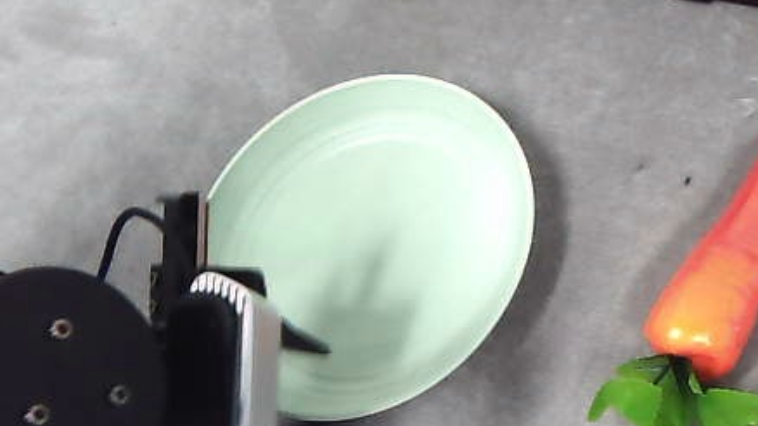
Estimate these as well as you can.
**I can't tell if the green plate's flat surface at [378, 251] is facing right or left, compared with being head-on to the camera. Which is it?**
left

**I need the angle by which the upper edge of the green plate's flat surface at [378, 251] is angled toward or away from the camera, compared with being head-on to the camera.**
29° away

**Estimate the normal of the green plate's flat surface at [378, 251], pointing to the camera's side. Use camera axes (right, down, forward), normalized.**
[-0.39, -0.48, -0.78]

